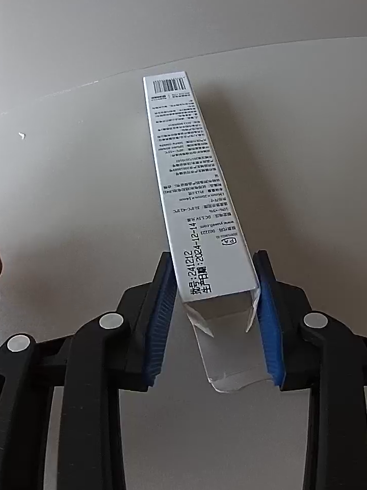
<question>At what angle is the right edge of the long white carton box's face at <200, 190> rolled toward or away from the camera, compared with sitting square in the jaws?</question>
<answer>1° toward.</answer>
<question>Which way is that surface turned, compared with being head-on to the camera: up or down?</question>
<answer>Up.</answer>
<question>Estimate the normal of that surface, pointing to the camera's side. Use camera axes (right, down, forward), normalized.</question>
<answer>x=-0.09, y=-0.45, z=-0.89</answer>
